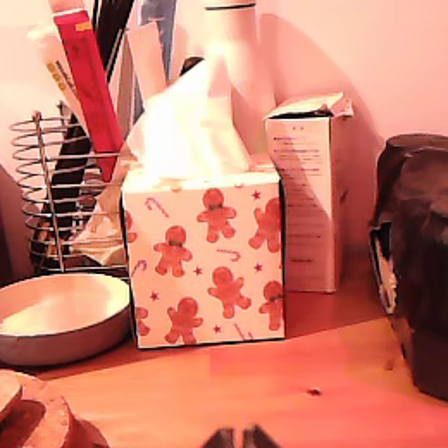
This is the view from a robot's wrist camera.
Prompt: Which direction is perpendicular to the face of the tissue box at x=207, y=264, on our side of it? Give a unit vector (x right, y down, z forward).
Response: [0.01, 0.29, -0.96]

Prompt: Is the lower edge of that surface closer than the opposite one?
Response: No.

